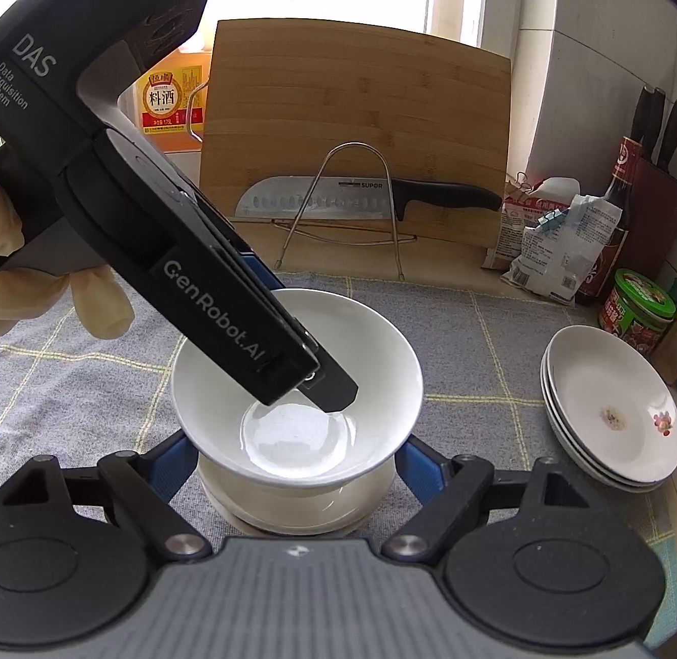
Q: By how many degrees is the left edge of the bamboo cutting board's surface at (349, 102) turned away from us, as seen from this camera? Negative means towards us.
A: -4
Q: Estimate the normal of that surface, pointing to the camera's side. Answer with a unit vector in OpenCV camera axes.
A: (0.04, 0.33, -0.94)
